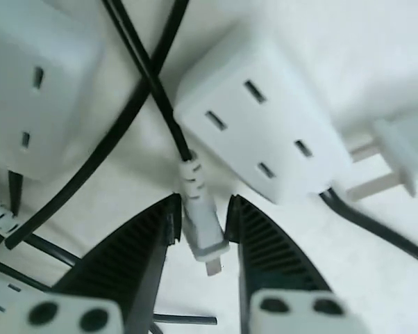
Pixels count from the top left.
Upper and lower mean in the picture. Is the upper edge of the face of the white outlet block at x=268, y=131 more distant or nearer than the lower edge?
nearer
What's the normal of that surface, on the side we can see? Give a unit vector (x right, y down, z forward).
x=-0.07, y=0.70, z=-0.71
